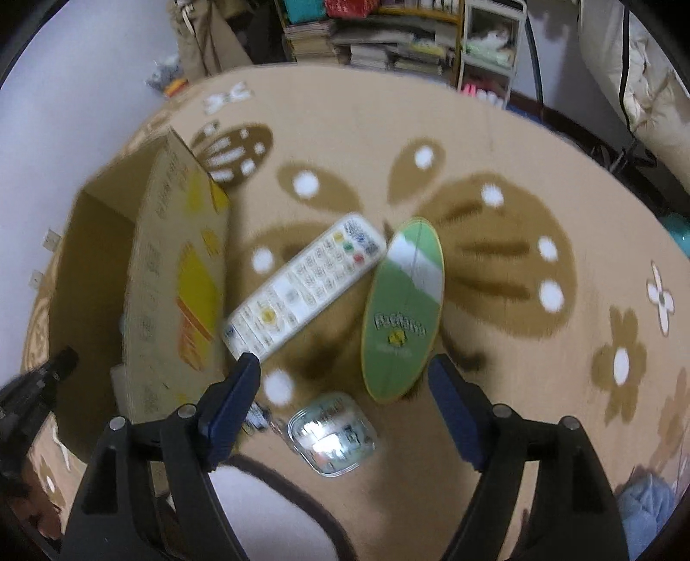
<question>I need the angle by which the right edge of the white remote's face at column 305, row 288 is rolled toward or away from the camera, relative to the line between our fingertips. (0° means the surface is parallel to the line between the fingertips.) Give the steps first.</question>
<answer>Normal (right, down, forward): (-0.08, -0.22, -0.97)
Line between the fingertips: (1.00, 0.00, 0.01)
Result: Toward by 5°</answer>
